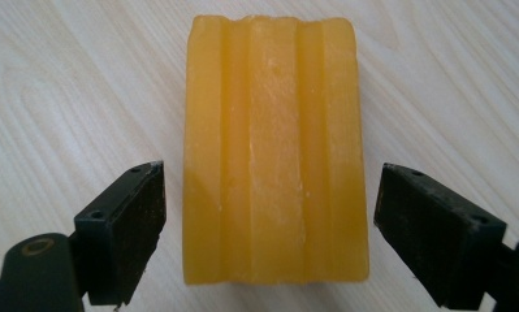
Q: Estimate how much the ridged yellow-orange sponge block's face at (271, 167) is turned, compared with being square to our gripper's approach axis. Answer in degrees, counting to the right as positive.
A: 0
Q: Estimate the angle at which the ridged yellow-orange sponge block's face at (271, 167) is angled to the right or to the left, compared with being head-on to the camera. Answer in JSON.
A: {"direction": "right", "degrees": 6}
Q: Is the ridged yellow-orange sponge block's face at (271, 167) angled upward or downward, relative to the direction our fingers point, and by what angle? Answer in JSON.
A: {"direction": "up", "degrees": 26}
